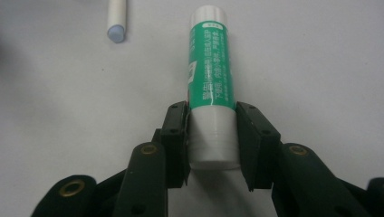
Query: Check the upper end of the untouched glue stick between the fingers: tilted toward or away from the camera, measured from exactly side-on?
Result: Away.
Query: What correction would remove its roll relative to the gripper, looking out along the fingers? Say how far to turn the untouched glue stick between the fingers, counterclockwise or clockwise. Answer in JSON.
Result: {"turn": "clockwise", "degrees": 2}
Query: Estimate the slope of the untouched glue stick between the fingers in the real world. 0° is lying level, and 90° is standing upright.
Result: 0°.
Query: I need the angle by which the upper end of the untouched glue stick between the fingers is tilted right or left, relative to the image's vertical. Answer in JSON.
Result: {"direction": "left", "degrees": 4}
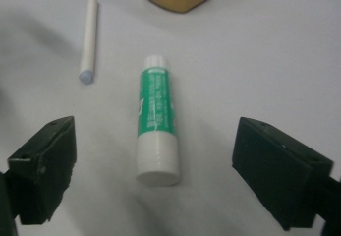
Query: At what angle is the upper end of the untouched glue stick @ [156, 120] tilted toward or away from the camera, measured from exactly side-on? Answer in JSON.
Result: {"direction": "away", "degrees": 37}
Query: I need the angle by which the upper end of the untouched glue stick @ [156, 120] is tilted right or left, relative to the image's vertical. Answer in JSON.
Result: {"direction": "left", "degrees": 1}
